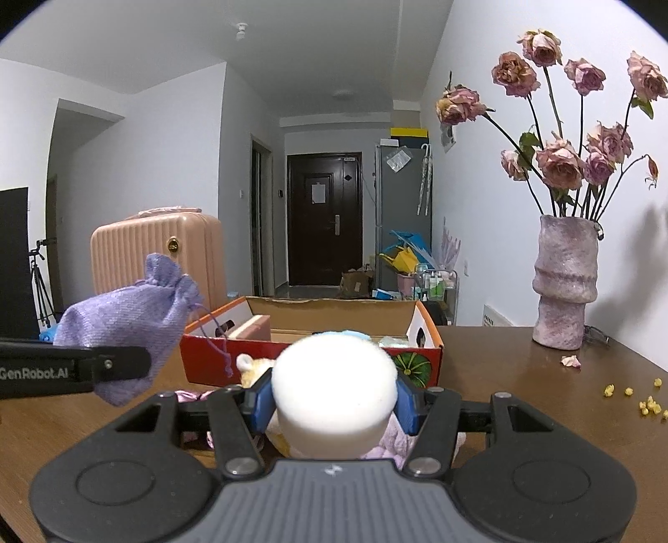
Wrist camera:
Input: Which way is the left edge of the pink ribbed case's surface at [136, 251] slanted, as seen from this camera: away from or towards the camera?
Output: away
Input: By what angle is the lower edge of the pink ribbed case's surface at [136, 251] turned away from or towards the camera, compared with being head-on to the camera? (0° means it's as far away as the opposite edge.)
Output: 5° away
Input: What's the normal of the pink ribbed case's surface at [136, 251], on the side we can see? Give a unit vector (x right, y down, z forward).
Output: [-0.08, 0.12, -0.99]
